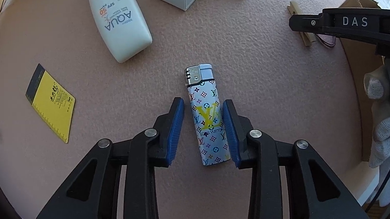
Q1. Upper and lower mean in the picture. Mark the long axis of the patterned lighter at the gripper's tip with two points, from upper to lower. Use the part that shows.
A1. (198, 64) and (216, 163)

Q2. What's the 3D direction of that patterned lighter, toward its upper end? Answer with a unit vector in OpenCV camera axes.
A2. x=-0.16, y=-0.99, z=0.05

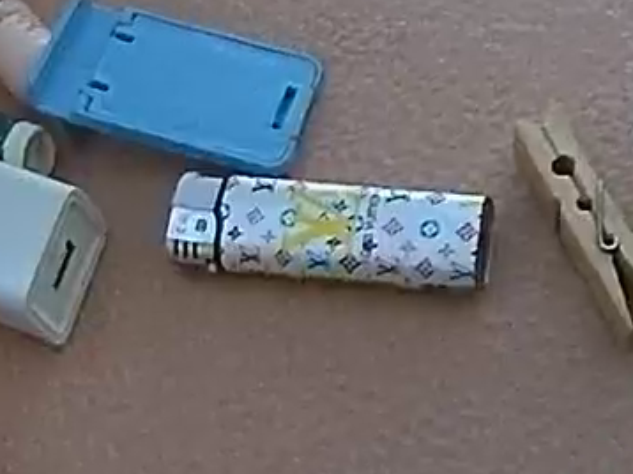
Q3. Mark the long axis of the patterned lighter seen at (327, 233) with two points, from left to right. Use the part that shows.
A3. (167, 217) and (489, 246)

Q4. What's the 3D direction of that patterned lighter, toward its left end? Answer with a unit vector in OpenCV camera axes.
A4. x=-0.93, y=-0.06, z=0.37

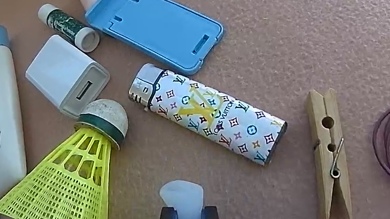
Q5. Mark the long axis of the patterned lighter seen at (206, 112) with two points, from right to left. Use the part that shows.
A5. (277, 147) and (133, 79)

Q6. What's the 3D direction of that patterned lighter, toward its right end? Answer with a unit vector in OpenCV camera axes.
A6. x=0.83, y=0.39, z=-0.41

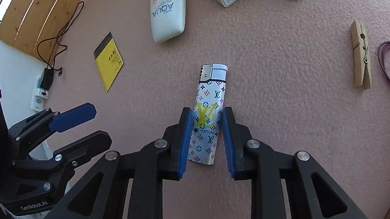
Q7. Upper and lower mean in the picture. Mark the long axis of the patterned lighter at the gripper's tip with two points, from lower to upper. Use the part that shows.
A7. (200, 164) and (214, 63)

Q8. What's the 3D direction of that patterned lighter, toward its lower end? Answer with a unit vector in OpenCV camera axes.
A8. x=-0.14, y=0.99, z=-0.02

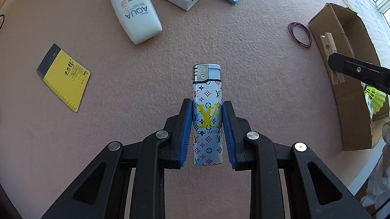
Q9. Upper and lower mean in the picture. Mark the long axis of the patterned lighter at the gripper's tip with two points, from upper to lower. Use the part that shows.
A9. (206, 64) and (207, 165)

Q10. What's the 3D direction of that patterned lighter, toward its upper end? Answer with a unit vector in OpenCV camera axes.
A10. x=0.00, y=-1.00, z=0.05

